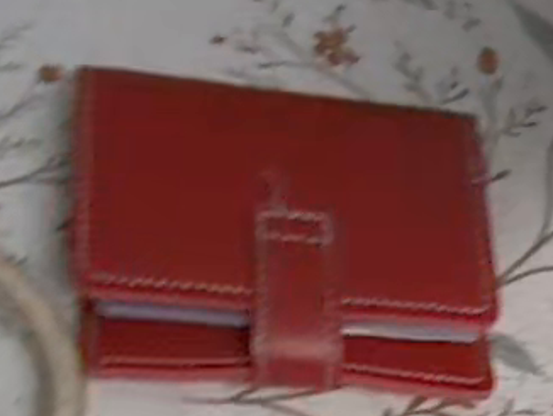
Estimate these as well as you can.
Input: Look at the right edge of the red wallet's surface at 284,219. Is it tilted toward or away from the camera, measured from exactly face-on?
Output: away
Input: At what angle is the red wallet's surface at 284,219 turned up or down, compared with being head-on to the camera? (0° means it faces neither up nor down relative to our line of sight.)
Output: 37° up
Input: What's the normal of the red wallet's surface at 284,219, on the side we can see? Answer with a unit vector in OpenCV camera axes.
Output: (0.16, -0.60, -0.78)
